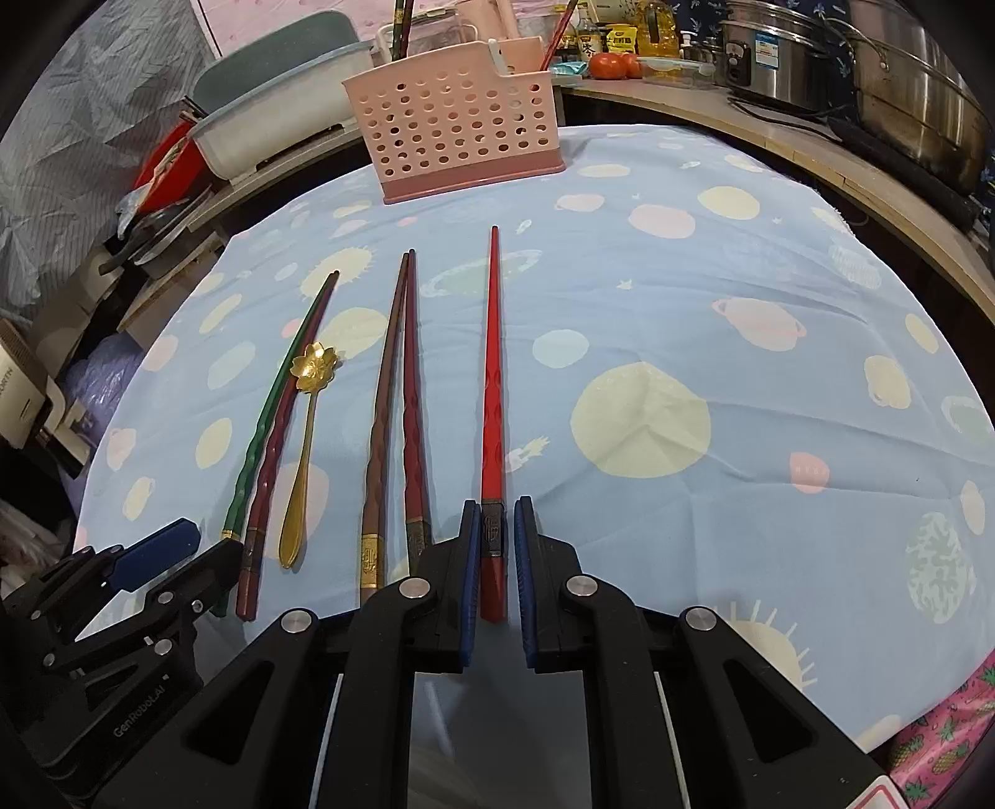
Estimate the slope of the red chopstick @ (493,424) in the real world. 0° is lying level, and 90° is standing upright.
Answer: 1°.
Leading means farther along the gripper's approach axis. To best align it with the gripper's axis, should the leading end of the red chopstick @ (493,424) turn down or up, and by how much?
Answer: Turn it down by 39°.
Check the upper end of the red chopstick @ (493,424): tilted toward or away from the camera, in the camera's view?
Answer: Away from the camera.
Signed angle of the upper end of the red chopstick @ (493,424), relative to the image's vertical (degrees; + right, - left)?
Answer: 0
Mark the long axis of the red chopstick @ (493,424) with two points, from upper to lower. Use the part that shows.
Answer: (494,226) and (493,622)
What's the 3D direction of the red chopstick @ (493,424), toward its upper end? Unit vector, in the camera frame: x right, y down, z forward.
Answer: [0.00, -0.78, 0.62]
